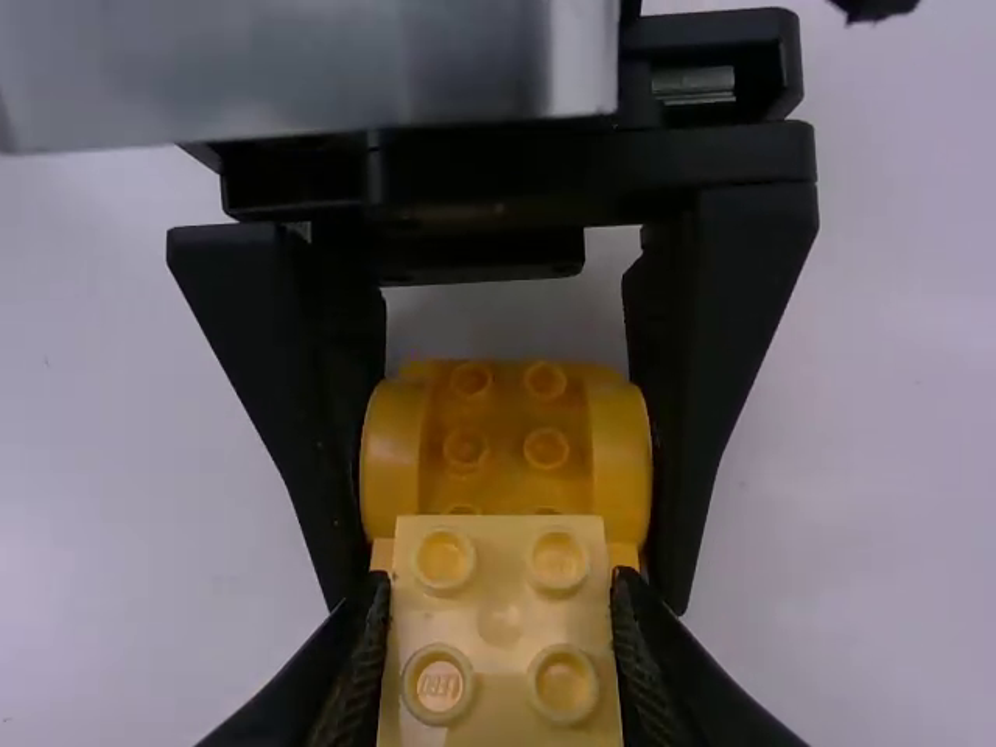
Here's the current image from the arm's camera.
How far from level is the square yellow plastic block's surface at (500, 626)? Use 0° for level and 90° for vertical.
2 degrees.
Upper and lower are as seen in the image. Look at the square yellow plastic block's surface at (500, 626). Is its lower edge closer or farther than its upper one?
Closer.
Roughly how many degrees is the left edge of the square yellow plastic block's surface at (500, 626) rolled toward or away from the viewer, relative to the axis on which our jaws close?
0 degrees.
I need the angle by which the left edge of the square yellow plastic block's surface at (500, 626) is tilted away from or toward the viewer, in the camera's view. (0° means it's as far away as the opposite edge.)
Away from the viewer by 1 degree.
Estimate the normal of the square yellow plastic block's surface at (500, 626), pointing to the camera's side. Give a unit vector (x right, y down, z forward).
[-0.01, -0.53, -0.85]
